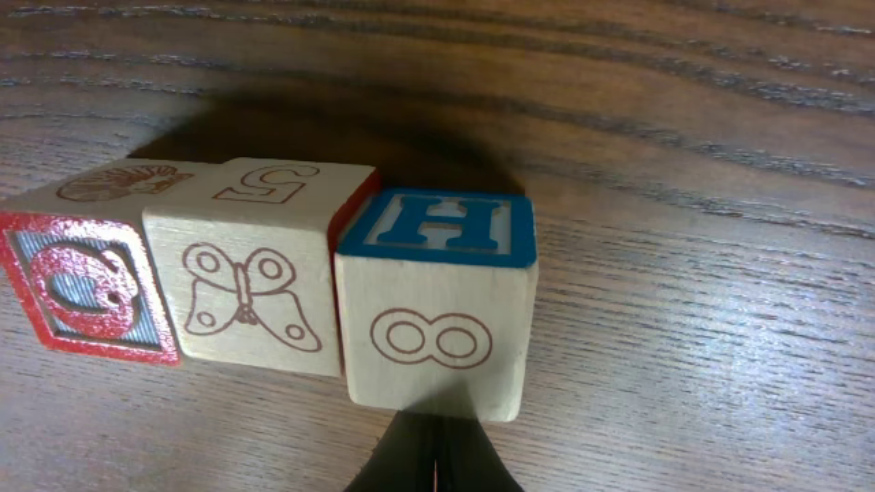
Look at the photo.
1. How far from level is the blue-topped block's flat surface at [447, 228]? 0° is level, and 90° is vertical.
88 degrees
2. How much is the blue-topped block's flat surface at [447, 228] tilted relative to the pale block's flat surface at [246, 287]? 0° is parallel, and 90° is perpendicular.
88 degrees
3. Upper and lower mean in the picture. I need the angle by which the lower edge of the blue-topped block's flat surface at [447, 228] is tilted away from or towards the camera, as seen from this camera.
64 degrees towards the camera
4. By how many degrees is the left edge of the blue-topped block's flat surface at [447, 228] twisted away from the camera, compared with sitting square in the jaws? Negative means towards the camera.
-1
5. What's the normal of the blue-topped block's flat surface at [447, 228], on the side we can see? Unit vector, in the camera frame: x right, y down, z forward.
(0.02, -0.88, -0.48)
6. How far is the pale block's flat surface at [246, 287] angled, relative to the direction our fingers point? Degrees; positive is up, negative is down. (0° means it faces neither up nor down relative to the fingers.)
-1
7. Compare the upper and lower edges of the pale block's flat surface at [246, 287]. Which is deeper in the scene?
the lower edge
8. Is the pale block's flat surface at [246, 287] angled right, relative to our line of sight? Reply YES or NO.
NO
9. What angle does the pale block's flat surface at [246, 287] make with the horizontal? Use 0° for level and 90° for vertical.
1 degree
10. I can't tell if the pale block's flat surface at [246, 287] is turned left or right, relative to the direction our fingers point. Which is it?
left
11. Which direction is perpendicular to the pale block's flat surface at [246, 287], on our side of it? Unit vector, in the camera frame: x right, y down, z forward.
(-0.14, 0.43, -0.89)
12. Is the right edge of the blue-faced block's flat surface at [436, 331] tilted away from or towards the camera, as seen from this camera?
towards the camera
